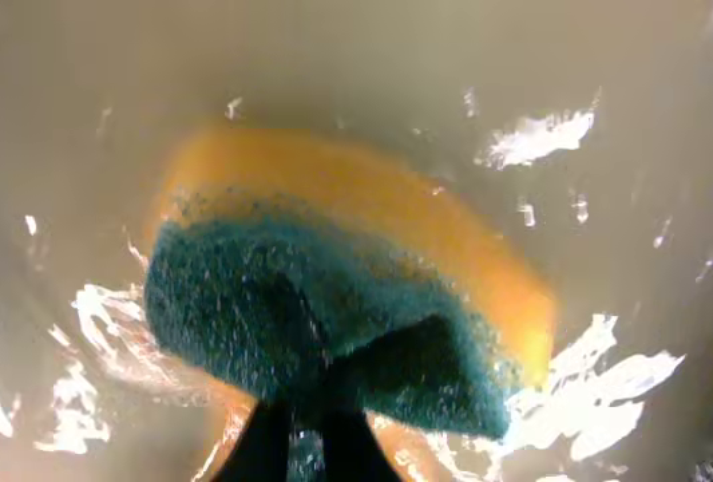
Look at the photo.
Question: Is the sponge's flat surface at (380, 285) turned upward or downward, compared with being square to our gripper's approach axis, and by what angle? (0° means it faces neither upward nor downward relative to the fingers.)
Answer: 16 degrees up

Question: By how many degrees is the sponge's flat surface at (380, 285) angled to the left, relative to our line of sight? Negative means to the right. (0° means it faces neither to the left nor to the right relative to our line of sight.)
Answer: -19

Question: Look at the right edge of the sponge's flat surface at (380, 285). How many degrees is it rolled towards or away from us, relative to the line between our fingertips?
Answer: 9 degrees away

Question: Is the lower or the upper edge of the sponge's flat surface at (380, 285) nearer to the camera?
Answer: upper

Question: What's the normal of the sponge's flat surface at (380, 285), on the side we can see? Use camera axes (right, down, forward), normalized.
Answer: [0.26, 0.17, -0.95]

